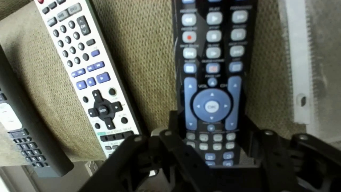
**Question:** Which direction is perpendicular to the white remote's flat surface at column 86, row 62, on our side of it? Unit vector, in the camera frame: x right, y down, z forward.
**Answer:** (-0.28, 0.33, -0.90)

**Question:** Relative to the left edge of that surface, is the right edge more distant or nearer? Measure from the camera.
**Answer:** nearer

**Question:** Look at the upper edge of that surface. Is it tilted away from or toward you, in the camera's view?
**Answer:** toward me

